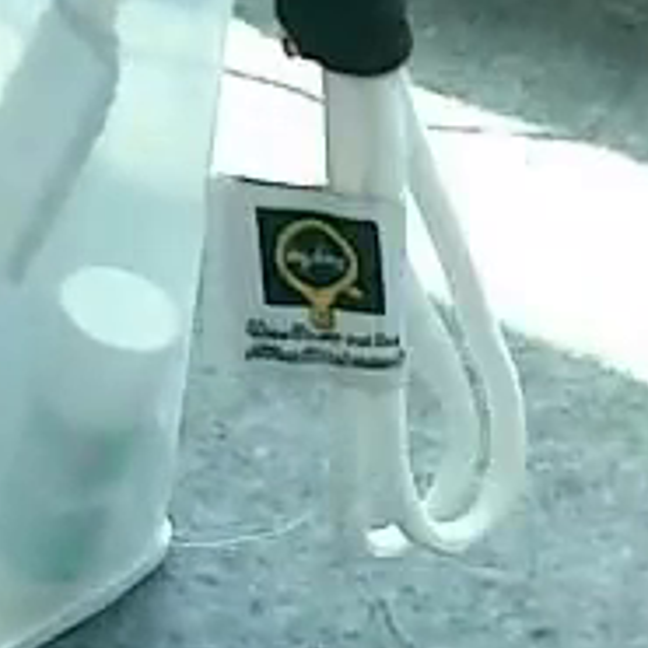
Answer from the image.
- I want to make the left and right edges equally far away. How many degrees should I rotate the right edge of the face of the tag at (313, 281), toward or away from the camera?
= Turn it away from the camera by 5°
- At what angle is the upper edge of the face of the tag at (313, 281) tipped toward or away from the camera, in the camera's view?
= Toward by 21°
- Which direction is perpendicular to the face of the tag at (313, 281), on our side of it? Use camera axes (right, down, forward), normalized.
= [-0.08, 0.38, -0.92]
